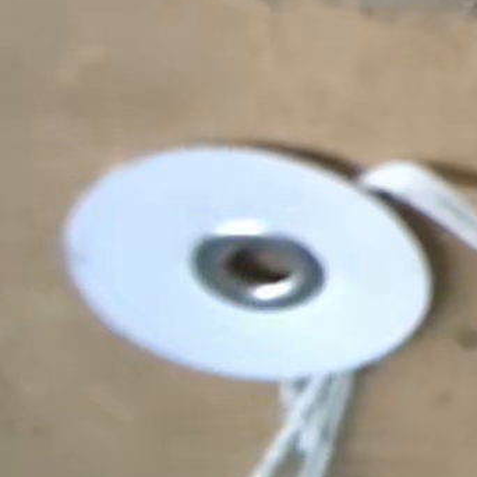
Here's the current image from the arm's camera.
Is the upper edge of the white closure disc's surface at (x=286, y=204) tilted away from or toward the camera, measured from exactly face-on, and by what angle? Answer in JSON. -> {"direction": "toward", "degrees": 44}
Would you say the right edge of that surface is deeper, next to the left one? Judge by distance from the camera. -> No
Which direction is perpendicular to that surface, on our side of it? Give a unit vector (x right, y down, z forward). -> [-0.36, 0.67, -0.65]
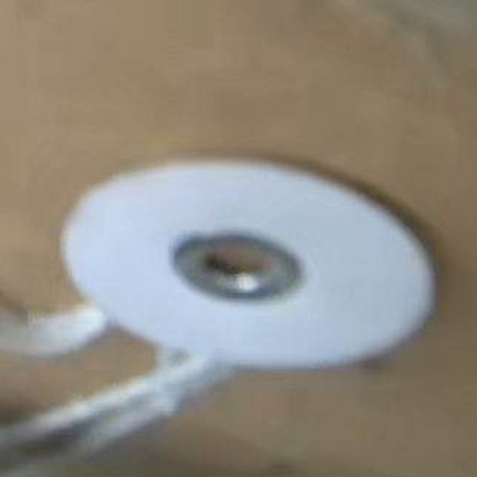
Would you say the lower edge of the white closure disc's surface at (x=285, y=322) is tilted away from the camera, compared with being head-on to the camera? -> Yes
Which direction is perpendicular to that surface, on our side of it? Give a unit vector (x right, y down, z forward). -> [0.01, 0.81, -0.59]
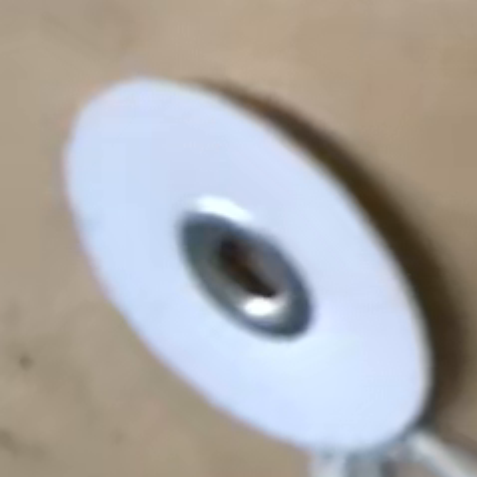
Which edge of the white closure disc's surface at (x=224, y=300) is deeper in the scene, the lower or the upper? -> Lower
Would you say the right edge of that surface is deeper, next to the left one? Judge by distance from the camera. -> No
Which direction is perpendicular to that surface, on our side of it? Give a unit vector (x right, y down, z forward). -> [-0.57, 0.60, -0.56]
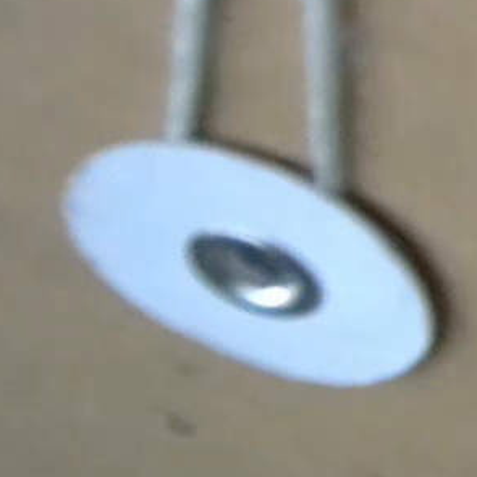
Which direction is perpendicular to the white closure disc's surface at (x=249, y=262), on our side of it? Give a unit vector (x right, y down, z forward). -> [-0.56, 0.71, -0.43]
